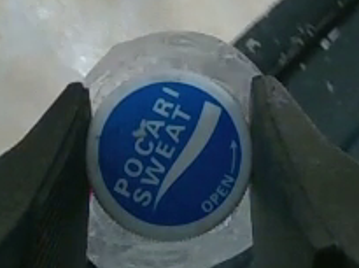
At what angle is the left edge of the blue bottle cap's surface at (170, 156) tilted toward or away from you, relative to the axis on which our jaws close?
Toward by 1°
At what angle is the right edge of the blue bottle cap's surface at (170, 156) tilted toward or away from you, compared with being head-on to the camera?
Away by 1°
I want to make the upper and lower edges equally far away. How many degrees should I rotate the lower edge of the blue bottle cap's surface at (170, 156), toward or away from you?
Turn it toward me by 2°
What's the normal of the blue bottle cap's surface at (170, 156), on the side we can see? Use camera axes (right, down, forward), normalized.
(0.03, 0.01, -1.00)
